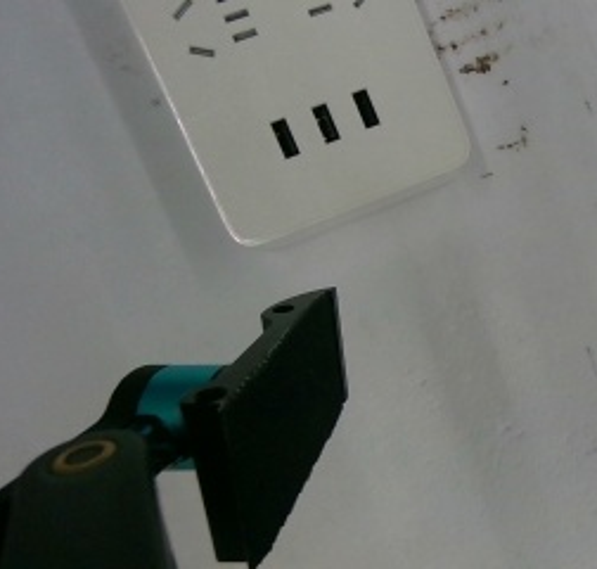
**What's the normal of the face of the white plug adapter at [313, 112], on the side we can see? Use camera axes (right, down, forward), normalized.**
x=-0.20, y=0.05, z=-0.98

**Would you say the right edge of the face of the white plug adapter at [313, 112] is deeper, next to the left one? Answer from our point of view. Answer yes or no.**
no

